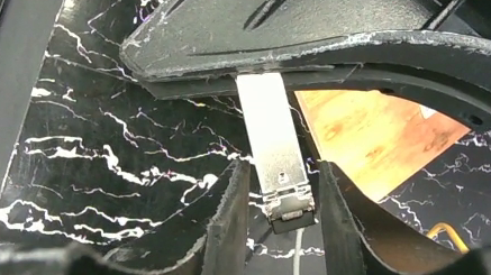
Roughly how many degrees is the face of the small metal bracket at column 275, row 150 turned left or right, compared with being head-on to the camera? Left by 1 degree
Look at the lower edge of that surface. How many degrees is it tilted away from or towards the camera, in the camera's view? Towards by 6 degrees
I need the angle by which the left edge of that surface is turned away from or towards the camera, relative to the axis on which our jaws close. Towards by 1 degree
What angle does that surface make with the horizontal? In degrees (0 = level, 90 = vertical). 31 degrees
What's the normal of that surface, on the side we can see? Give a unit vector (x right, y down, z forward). (-0.08, -0.13, -0.99)
